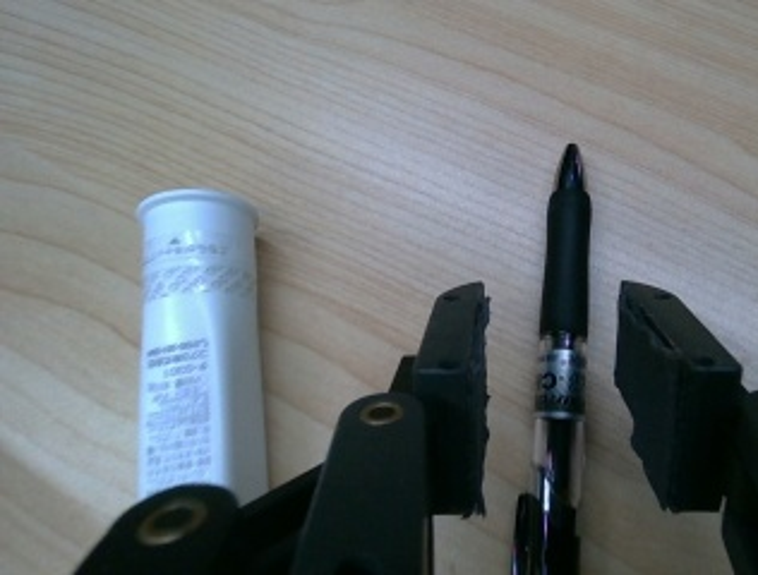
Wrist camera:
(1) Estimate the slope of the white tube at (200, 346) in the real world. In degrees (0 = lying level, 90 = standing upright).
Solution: 4 degrees
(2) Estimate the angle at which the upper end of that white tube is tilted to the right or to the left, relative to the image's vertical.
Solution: 1 degree left
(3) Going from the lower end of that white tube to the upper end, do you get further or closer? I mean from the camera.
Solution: further
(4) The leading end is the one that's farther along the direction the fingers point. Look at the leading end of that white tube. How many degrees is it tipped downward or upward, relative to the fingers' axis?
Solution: 56 degrees up
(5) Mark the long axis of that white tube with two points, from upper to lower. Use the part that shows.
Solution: (198, 189) and (203, 510)
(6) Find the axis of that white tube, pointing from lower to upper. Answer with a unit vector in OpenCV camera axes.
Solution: x=-0.10, y=-0.95, z=0.30
